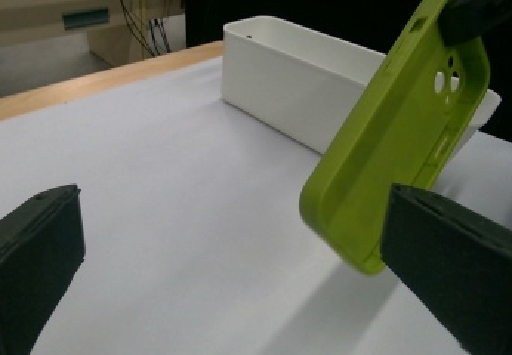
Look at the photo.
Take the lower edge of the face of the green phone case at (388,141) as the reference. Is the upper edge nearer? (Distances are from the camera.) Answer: Yes.
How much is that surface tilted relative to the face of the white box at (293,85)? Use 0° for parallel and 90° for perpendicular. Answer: 85 deg.
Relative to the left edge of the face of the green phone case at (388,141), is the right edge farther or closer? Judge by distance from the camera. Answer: Farther.
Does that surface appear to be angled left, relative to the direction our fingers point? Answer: No.
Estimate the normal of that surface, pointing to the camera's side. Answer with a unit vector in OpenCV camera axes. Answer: (0.71, 0.21, -0.68)
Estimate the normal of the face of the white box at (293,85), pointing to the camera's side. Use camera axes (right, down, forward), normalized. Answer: (-0.62, 0.46, -0.63)
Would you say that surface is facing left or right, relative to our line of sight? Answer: Left.
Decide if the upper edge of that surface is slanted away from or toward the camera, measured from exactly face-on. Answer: Toward.
